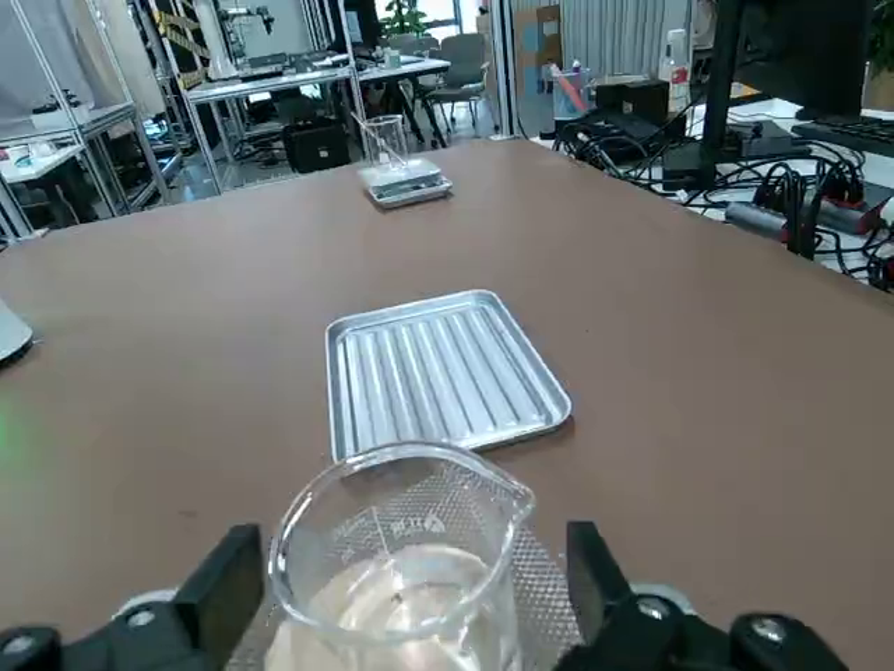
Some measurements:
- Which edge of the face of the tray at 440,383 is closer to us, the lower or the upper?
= lower
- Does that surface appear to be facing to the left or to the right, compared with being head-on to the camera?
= left
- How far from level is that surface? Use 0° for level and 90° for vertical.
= 1 deg
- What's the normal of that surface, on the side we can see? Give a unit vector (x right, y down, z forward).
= [-0.15, -0.84, -0.51]
